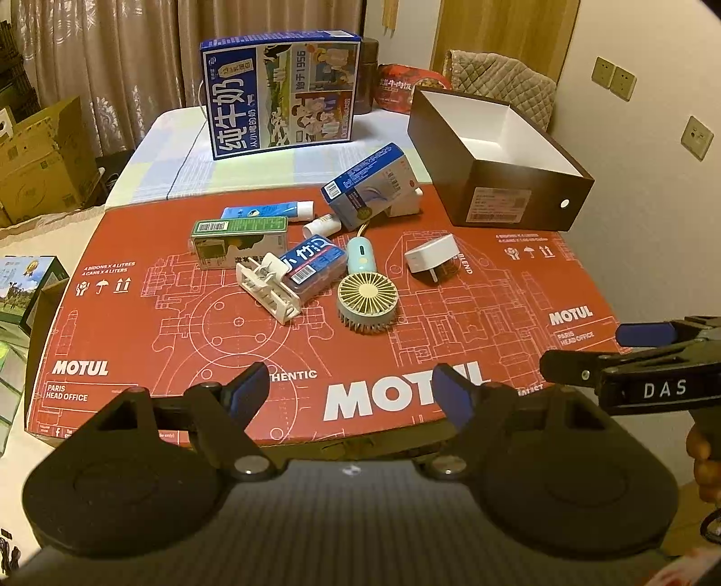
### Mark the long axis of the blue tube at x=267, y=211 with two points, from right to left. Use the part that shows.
x=313, y=210 and x=221, y=212

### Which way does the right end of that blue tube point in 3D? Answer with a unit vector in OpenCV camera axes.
(0.98, 0.07, -0.18)

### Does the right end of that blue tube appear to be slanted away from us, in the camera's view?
no

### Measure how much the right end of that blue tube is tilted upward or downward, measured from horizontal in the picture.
1° upward

